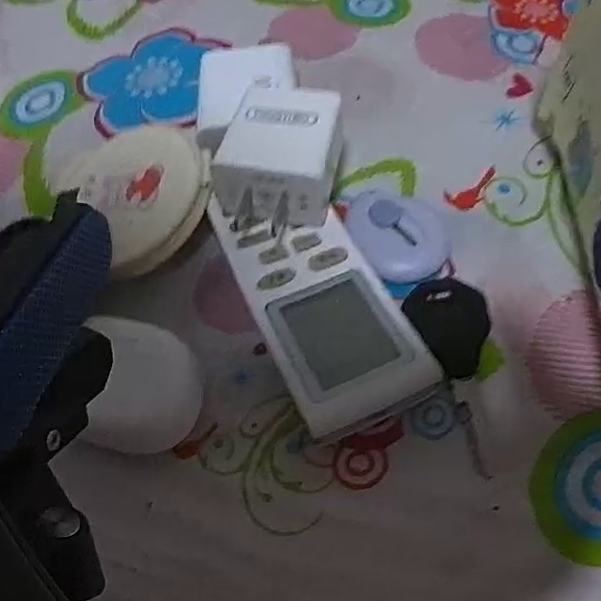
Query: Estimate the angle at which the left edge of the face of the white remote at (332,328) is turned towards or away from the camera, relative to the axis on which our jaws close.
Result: Away from the camera by 1 degree.
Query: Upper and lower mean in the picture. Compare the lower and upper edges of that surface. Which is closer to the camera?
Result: The lower edge.
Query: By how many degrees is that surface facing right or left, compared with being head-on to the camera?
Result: Left by 2 degrees.
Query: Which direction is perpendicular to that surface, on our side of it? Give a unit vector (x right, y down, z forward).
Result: [-0.07, -0.50, -0.86]
